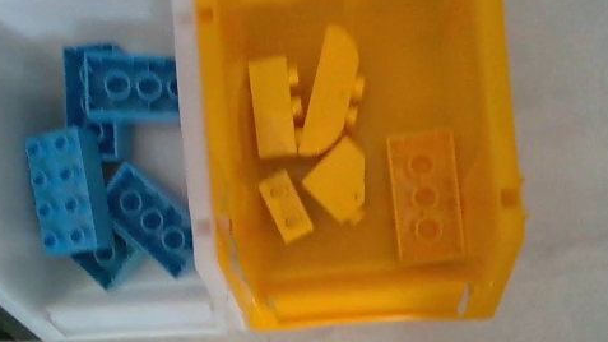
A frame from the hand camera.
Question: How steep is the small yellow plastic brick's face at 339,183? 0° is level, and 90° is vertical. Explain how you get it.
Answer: Normal (right, down, forward): [-0.04, -0.04, -1.00]
Up: [-0.11, -0.09, -0.99]
Result: 5 deg

